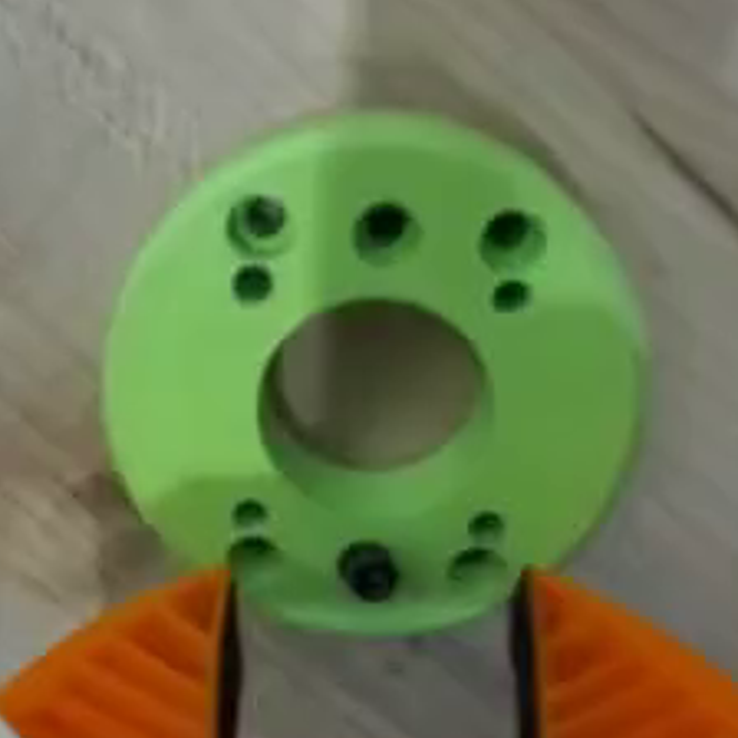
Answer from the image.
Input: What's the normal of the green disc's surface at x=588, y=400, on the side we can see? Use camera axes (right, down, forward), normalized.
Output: (0.01, 0.32, -0.95)
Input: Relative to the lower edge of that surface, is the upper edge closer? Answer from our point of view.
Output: Yep
